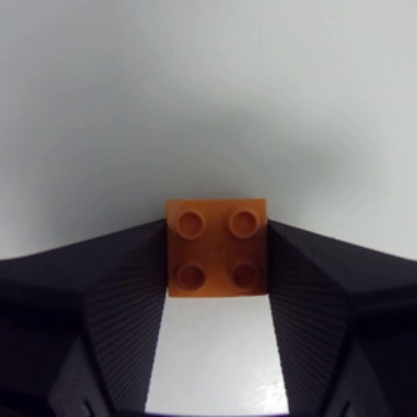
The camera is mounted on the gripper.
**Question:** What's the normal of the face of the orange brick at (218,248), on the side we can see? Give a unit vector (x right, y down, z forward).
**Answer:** x=-0.04, y=0.02, z=-1.00

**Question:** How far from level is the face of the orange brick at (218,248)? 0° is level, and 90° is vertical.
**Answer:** 3 deg

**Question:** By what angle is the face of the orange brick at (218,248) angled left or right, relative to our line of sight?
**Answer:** 1 deg left

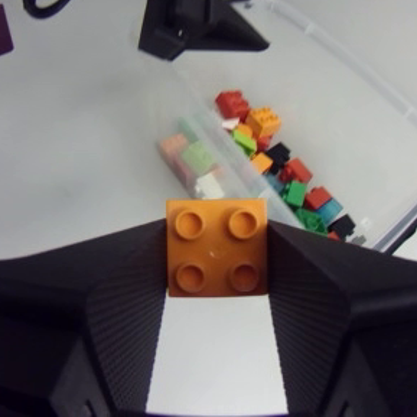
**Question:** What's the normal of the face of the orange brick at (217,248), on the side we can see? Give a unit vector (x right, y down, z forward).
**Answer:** x=-0.02, y=-0.10, z=-0.99

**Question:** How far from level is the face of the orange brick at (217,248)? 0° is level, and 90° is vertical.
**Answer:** 24 deg

